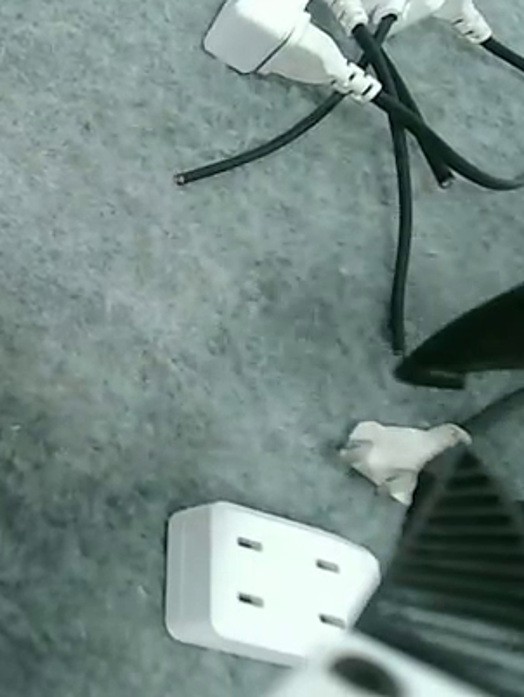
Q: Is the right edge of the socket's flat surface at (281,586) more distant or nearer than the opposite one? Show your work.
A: Normal (right, down, forward): [0.63, -0.35, -0.69]
Result: More distant.
